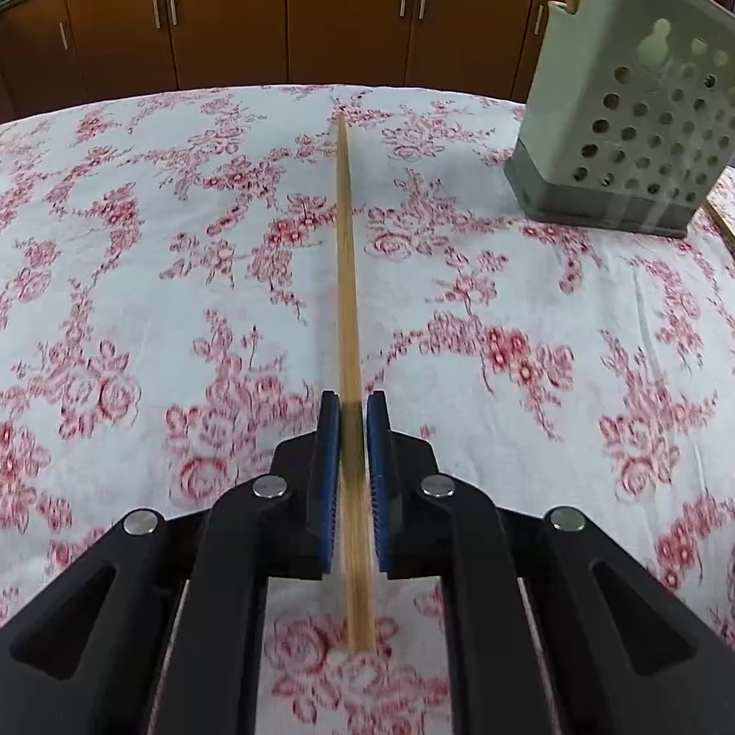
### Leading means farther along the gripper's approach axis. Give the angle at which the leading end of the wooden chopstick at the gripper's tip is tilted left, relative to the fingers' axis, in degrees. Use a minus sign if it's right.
2

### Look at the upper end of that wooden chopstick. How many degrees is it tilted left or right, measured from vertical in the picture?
2° left

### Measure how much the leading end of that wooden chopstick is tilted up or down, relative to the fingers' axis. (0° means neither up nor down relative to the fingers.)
37° up

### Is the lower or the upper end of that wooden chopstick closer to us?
the lower end

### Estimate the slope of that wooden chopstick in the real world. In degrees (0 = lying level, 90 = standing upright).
0°

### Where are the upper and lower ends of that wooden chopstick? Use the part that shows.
[341, 111] and [361, 651]

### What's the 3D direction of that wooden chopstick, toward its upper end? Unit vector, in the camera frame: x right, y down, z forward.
x=-0.05, y=-0.88, z=0.48

